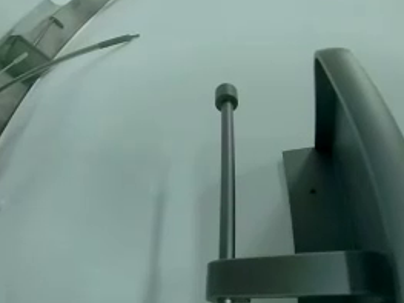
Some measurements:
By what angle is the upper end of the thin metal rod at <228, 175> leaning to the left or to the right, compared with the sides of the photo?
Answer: Left by 1 degree.
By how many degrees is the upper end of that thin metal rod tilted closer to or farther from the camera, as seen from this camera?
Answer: Farther by 45 degrees.
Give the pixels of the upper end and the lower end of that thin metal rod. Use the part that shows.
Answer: <225, 83> and <227, 259>
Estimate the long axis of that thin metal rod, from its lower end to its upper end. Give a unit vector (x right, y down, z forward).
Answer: [0.04, -0.71, 0.70]
